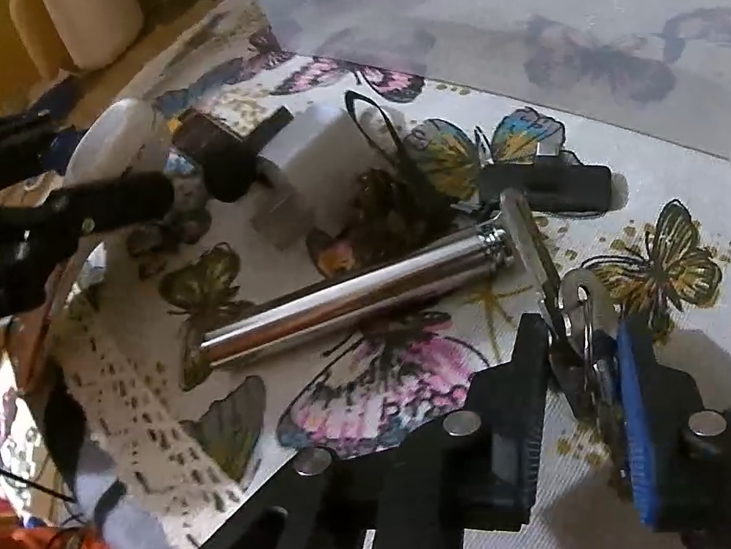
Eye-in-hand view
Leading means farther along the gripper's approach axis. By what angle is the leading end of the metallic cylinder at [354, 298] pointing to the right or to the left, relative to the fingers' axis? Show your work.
Ends: right [510, 243]; left [201, 352]
Axis, left to right (right, down, forward): x=0.93, y=-0.33, z=-0.16
Fingers: x=0.40, y=-0.37, z=0.84
Result: to the right by 68°
